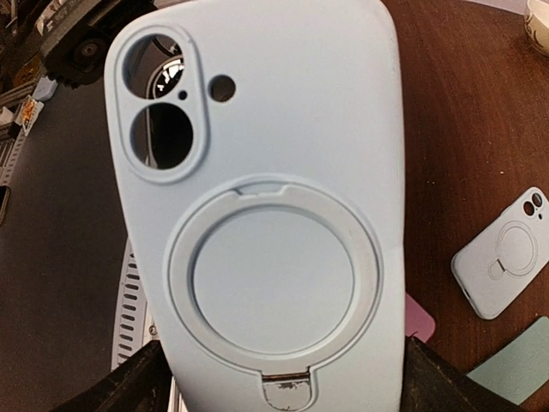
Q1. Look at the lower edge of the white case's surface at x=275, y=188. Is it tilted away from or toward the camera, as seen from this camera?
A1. away from the camera

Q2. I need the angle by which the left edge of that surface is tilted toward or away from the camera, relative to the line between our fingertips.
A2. 1° away from the camera

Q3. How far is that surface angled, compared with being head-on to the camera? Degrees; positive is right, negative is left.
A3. -2

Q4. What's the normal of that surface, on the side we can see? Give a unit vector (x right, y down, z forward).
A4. (-0.04, 0.21, -0.98)

